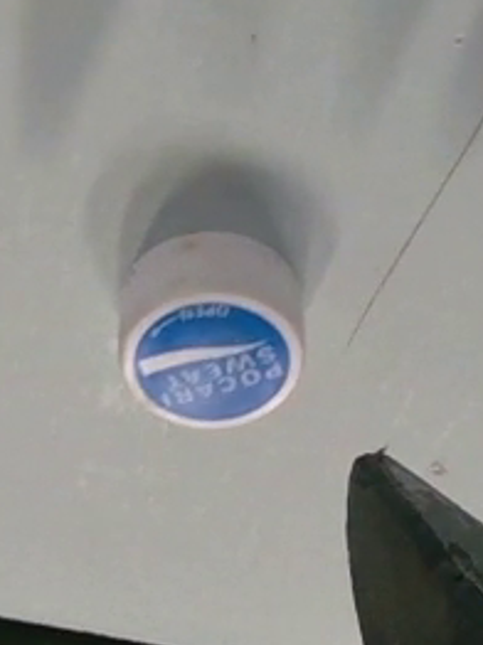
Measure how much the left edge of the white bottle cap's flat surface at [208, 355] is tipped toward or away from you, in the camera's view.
1 degree toward me
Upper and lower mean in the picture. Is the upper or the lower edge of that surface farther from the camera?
the lower edge
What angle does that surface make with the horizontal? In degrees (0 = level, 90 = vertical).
1 degree
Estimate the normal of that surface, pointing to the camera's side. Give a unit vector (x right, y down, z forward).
(0.04, 0.60, -0.80)
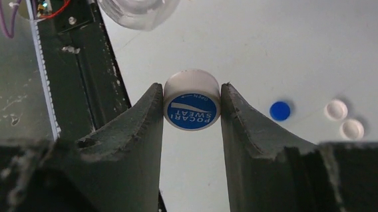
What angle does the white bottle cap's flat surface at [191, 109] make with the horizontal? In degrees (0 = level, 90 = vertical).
51 degrees
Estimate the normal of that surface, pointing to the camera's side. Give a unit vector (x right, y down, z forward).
(0.01, 0.64, -0.77)
